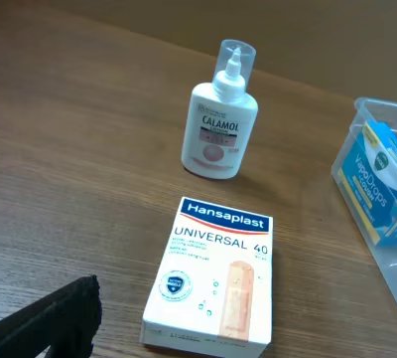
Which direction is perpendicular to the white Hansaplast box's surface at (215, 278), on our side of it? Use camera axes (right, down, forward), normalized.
[0.14, -0.69, -0.71]
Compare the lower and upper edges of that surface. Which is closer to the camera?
lower
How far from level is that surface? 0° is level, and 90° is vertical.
2°
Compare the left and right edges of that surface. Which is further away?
right
